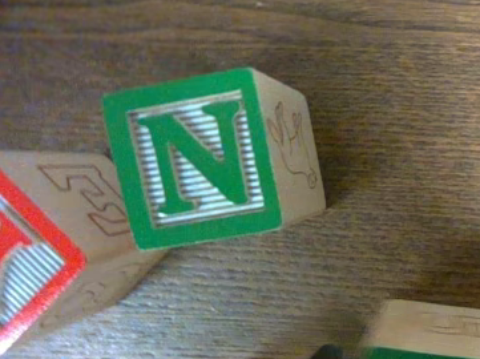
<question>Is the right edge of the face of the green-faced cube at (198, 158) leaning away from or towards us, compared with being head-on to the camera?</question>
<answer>towards</answer>
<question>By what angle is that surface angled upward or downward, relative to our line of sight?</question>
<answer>0 degrees</answer>
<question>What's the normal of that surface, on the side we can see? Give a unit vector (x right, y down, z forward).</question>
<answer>[-0.42, 0.04, -0.91]</answer>
